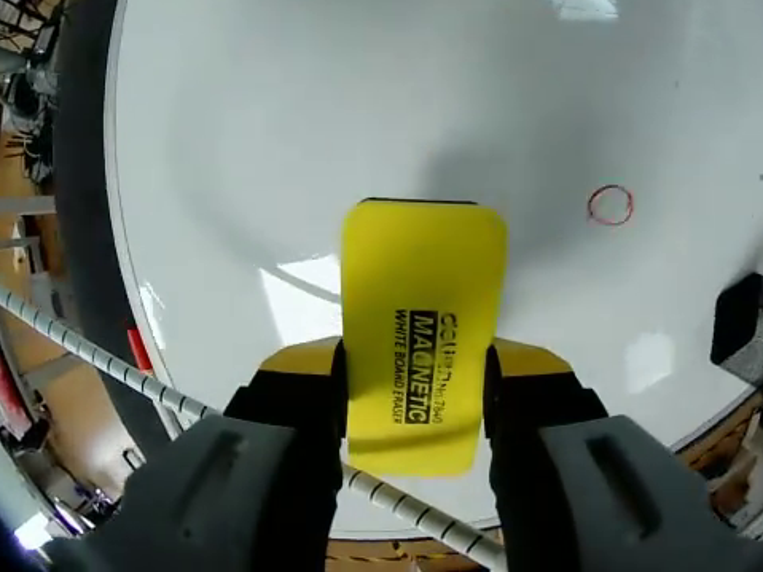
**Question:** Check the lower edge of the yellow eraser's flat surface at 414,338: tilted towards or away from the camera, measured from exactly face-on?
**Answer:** Away

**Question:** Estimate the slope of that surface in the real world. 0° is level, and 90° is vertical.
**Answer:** 1 degree

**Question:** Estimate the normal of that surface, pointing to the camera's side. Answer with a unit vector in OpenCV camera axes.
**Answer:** [-0.10, 0.27, -0.96]

